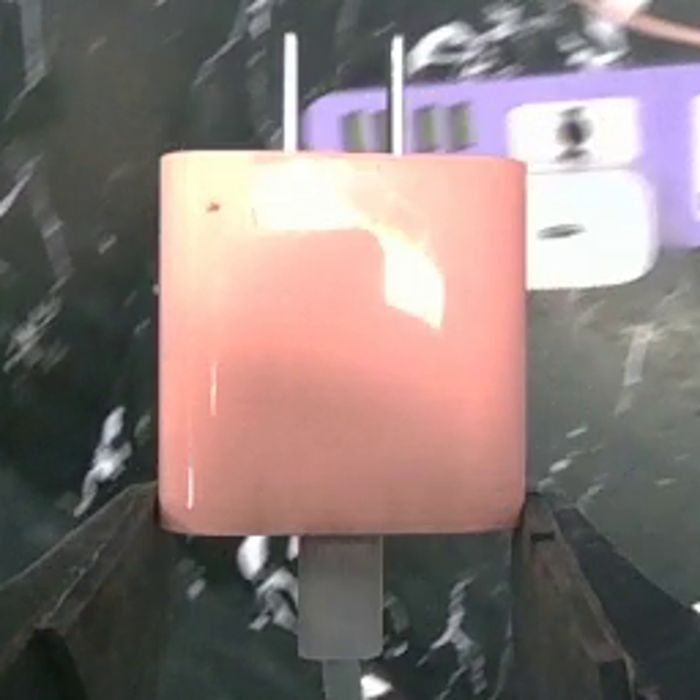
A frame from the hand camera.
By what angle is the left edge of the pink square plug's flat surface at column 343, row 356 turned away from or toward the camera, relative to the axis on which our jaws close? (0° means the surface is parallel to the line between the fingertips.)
3 deg toward

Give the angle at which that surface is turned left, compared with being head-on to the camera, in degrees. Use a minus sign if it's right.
-1

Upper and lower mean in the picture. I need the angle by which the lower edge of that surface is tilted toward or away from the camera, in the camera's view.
3 deg away

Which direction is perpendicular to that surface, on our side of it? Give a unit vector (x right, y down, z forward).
[0.03, 0.04, -1.00]

